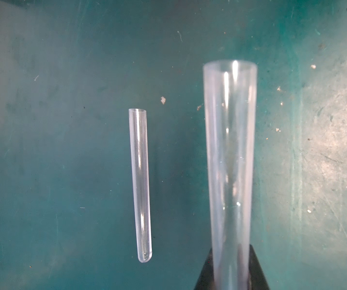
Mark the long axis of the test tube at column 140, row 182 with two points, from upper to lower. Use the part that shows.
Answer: column 136, row 108 and column 145, row 262
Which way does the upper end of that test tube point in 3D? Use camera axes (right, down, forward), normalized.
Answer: (-0.03, -1.00, -0.03)
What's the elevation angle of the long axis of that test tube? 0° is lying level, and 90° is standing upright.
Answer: 0°
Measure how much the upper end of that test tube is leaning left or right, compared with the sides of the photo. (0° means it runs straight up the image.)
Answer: 3° left
